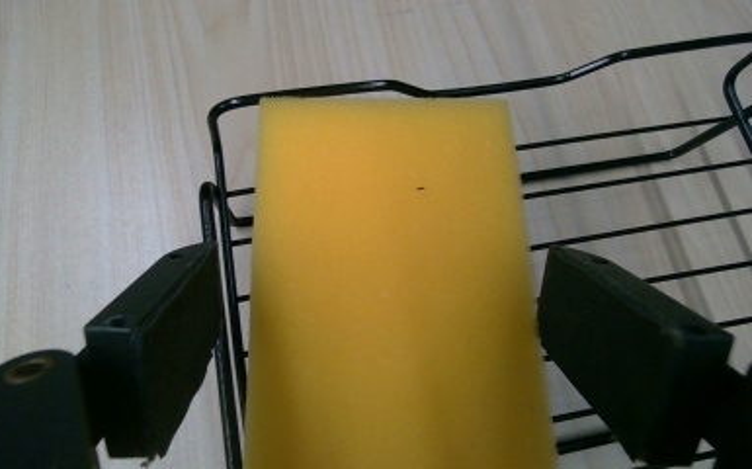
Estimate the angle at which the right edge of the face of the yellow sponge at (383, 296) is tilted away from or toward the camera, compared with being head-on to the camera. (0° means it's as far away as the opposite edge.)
8° away

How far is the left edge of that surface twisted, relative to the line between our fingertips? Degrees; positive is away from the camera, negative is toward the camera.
-1

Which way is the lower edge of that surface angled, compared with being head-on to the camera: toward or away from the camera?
toward

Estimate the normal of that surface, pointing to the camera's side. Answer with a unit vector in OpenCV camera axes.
(0.11, -0.29, -0.95)

